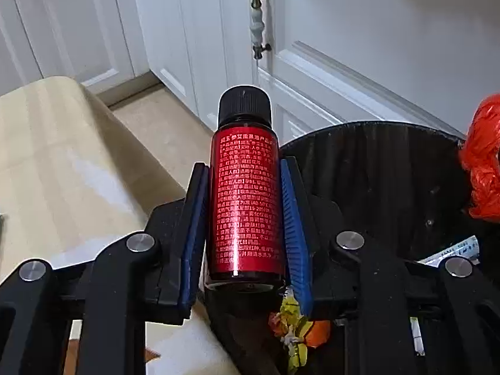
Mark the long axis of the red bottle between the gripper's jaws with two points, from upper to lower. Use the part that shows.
(251, 86) and (241, 291)

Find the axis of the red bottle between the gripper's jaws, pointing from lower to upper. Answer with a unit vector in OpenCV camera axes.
x=0.04, y=-0.89, z=0.46

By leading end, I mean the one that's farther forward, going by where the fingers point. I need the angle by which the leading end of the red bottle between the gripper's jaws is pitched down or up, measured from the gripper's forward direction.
Up by 31°.

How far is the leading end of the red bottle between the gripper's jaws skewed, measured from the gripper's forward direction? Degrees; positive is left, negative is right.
-3

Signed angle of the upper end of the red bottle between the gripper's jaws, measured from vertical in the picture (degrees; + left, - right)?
-3

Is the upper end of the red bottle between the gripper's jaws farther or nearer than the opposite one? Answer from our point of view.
Farther.

